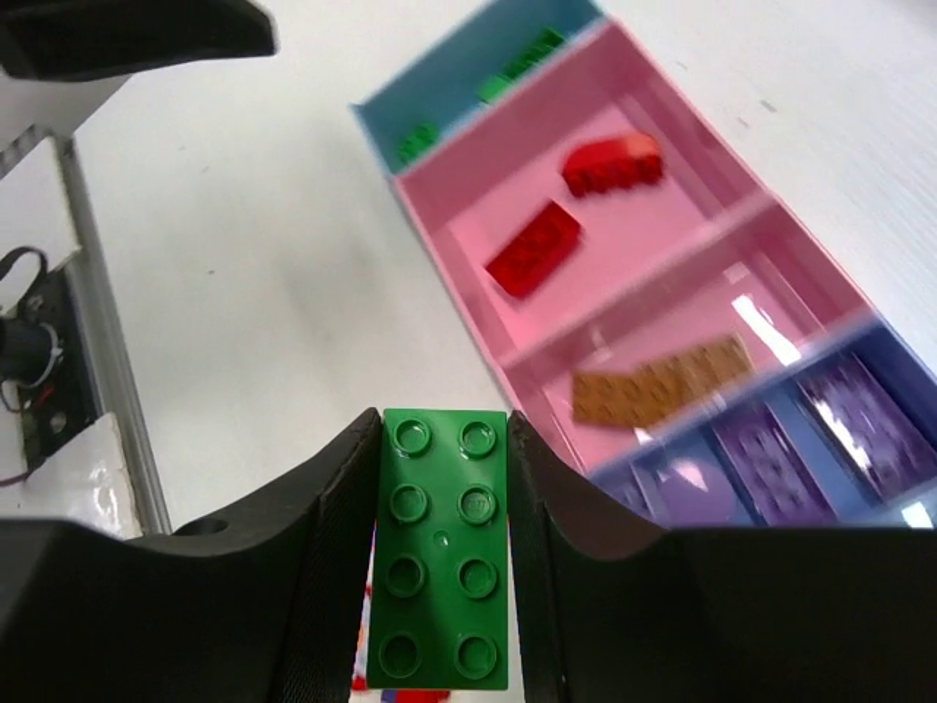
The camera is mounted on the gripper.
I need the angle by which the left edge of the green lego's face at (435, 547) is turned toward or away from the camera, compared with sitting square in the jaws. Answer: 1° toward the camera
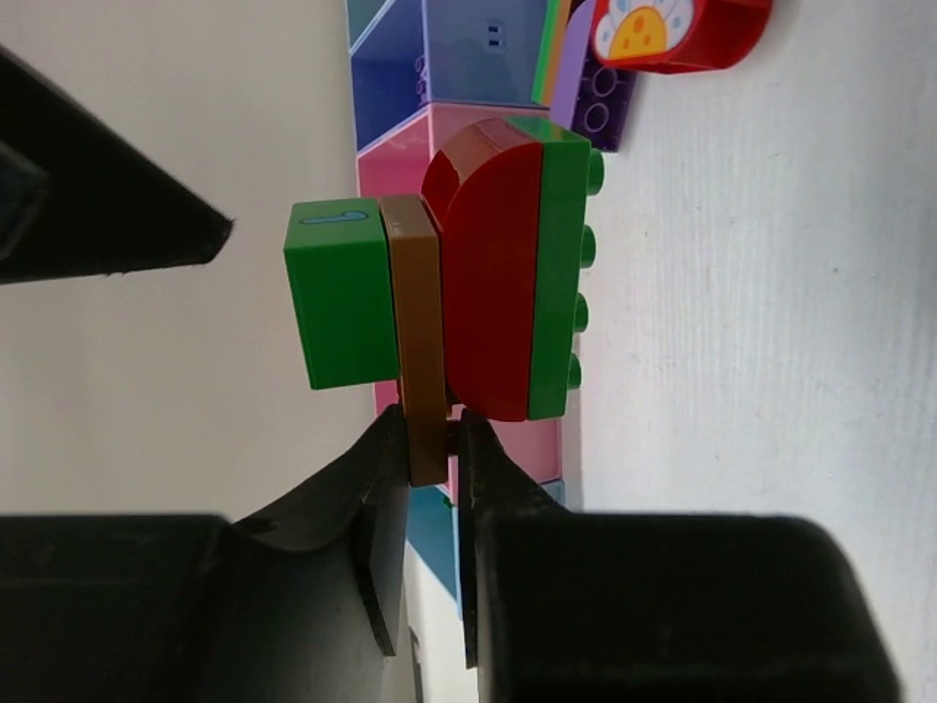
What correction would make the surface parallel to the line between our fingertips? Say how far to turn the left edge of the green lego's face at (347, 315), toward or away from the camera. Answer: turn it 11° away from the camera
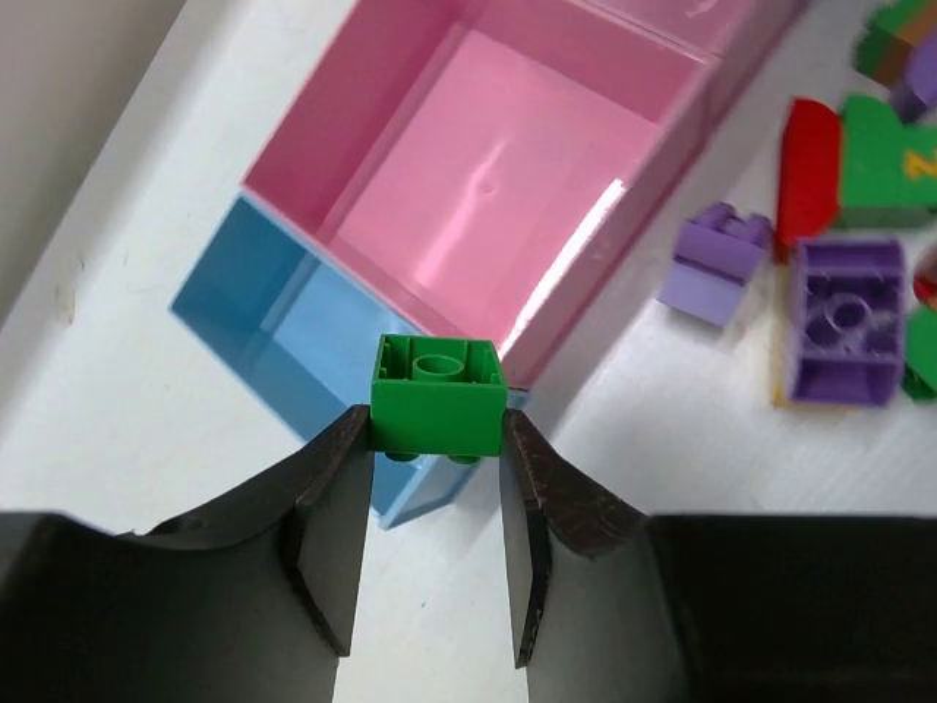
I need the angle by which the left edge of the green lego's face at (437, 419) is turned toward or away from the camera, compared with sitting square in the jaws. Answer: 1° toward the camera
